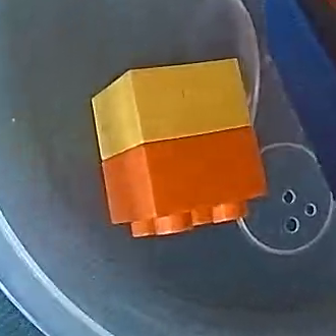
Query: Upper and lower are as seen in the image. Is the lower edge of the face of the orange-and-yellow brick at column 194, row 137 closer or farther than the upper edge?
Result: closer
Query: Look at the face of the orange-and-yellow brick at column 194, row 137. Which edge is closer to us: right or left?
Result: left
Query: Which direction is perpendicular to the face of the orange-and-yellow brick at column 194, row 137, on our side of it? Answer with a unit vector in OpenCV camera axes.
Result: (0.33, -0.16, -0.93)
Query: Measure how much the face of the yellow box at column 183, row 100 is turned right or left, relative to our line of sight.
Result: 21 degrees right
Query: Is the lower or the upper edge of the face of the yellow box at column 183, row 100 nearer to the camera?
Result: lower
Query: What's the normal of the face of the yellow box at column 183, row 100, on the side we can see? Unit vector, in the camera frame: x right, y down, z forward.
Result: (0.33, -0.18, -0.93)
